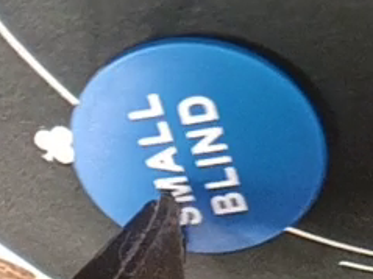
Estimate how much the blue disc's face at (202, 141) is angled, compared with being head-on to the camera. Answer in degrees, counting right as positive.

-7

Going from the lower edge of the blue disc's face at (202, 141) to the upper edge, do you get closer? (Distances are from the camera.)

Yes

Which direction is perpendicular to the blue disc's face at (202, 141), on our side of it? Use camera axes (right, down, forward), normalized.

[-0.14, 0.50, -0.85]

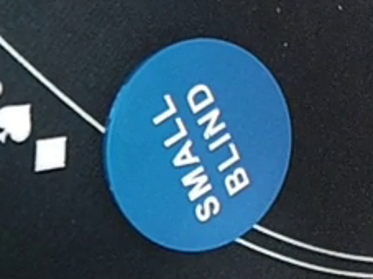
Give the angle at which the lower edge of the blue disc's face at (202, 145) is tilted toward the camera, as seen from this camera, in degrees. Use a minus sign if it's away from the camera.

-9

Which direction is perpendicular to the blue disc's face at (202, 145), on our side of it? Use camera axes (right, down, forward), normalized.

[0.41, 0.13, -0.90]

